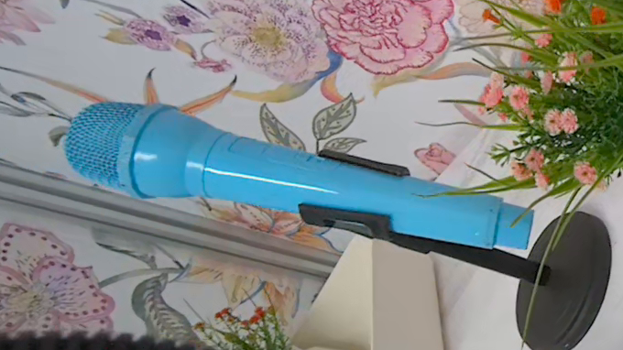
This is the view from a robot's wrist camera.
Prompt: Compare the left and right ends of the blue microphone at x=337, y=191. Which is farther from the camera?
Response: The left end.

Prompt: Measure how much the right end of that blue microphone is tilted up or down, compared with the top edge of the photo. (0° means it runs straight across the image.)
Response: 12 degrees down.

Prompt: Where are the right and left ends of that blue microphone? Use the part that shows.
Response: x=531, y=232 and x=66, y=132

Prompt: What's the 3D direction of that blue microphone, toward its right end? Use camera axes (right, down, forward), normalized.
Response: (0.94, 0.22, -0.27)

